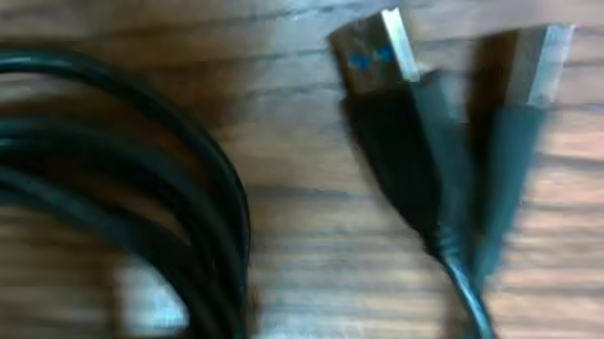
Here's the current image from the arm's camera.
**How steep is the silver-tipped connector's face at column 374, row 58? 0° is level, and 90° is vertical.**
30°

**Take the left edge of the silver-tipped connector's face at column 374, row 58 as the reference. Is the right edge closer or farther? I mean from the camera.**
closer

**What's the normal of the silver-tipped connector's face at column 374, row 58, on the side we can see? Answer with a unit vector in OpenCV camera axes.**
x=-0.28, y=0.24, z=-0.93

